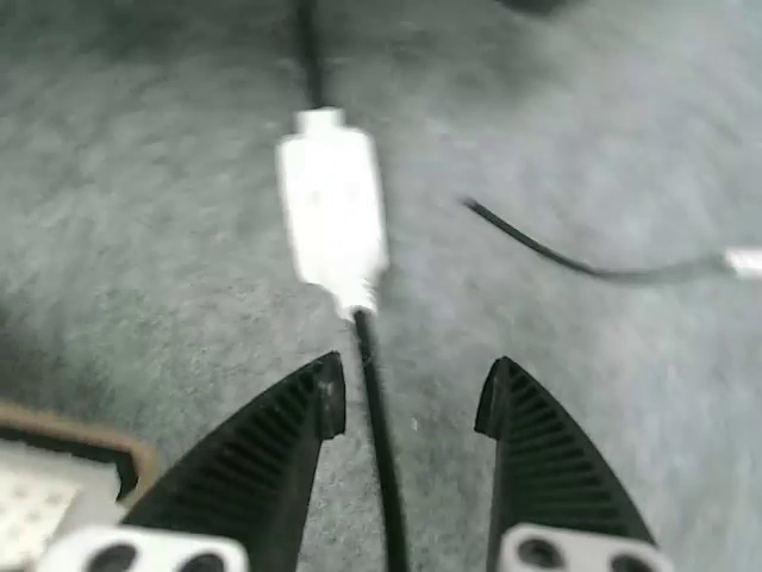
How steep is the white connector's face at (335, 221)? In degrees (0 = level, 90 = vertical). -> 2 degrees
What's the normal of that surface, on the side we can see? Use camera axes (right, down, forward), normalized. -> [0.17, 0.22, -0.96]
